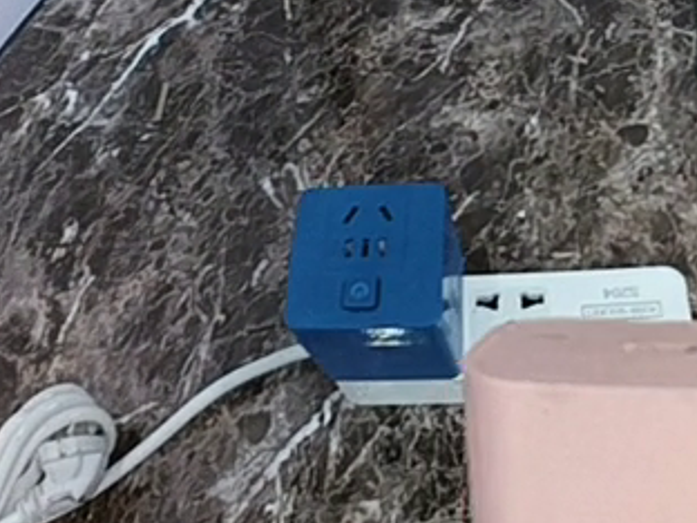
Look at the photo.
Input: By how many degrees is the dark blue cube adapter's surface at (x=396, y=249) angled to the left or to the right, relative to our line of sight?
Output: left by 13°
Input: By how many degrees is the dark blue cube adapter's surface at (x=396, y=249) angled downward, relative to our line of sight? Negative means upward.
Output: -28
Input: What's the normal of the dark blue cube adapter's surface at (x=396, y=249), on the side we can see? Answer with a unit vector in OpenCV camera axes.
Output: (-0.25, -0.45, -0.86)
